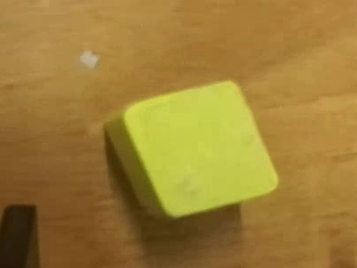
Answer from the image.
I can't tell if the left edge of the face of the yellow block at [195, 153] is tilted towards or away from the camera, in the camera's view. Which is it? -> Towards
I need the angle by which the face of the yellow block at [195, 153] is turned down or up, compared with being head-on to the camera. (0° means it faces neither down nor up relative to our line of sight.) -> Up by 3 degrees
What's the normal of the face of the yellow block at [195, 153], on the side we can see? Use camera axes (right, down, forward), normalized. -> [0.28, -0.09, -0.96]
